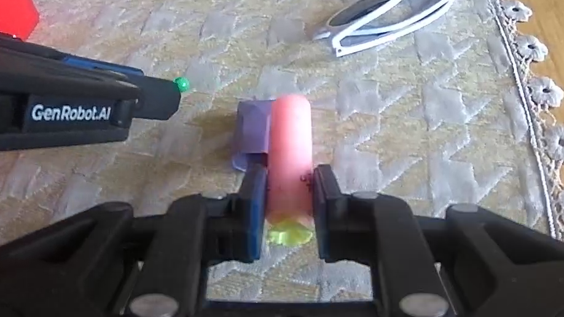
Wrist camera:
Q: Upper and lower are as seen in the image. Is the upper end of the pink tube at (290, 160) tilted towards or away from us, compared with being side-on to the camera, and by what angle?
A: Away from us by 43 degrees.
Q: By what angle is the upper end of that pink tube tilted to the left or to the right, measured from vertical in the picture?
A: To the right by 1 degree.
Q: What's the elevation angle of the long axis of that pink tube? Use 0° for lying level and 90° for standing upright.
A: 8 degrees.
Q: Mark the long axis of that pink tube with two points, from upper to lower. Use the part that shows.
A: (291, 94) and (289, 225)
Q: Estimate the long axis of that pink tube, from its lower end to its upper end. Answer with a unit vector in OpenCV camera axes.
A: (0.02, -0.74, 0.67)
